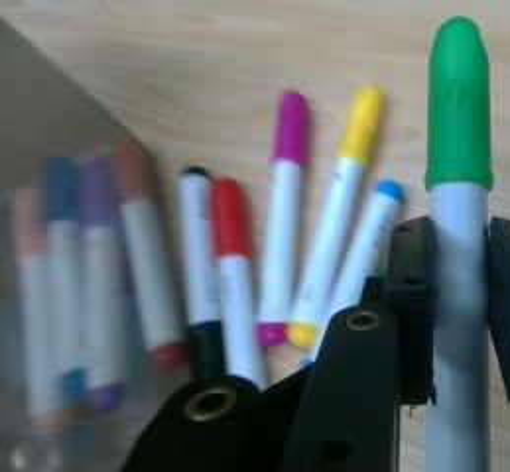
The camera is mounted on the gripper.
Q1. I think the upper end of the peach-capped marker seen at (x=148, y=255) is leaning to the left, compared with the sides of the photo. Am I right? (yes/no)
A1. yes

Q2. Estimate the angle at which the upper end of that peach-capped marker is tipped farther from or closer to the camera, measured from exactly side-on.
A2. 32° farther

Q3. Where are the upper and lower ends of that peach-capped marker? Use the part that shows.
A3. (x=125, y=140) and (x=171, y=367)

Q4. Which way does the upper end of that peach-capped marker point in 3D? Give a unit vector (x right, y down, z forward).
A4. [-0.25, -0.83, 0.50]

